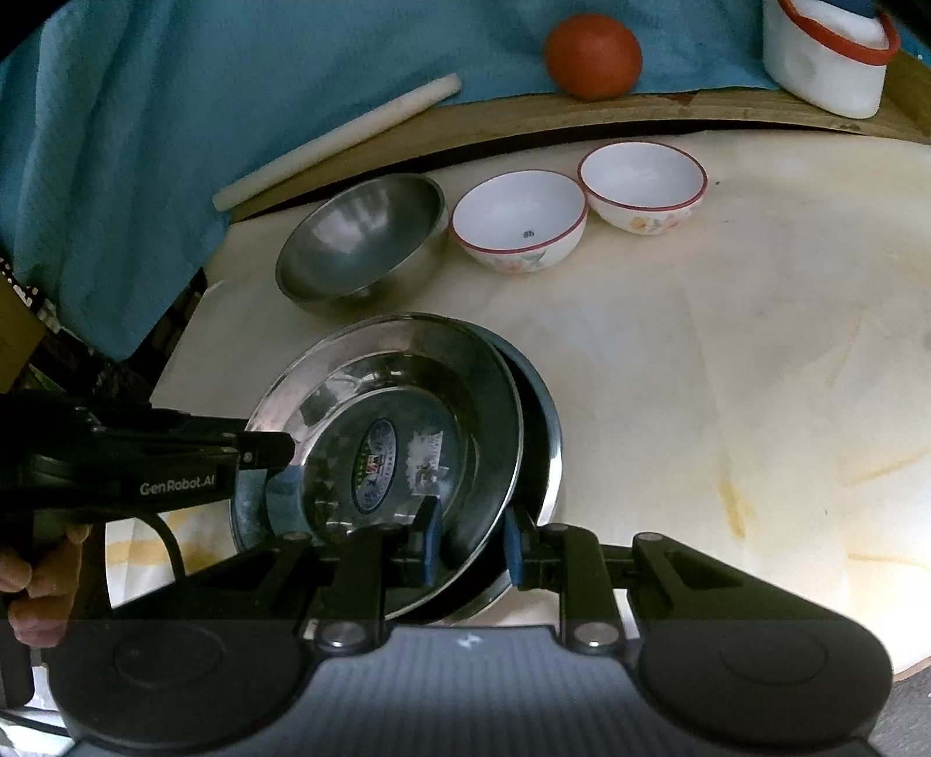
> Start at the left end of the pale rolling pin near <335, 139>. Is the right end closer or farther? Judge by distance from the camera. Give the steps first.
Ends: right <463, 86>; left <216, 209>
Axis, left to right (right, down, forward): [0.93, -0.33, -0.14]
Result: Closer.
